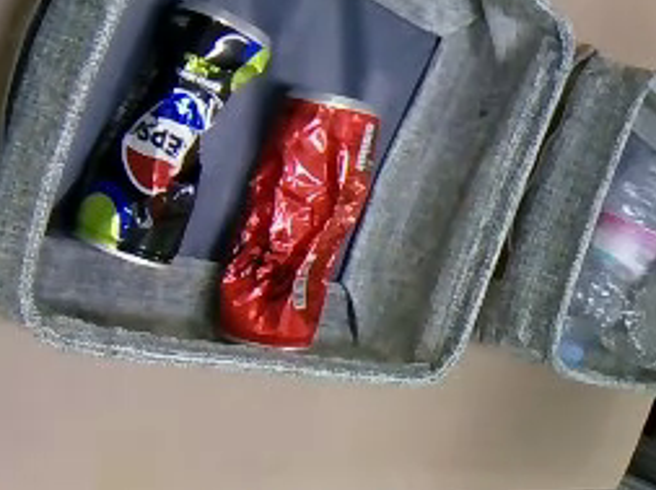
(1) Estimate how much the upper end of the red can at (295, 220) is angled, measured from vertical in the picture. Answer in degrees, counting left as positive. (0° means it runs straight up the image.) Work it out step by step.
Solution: Ends: upper (338, 96); lower (259, 345)
Result: -18
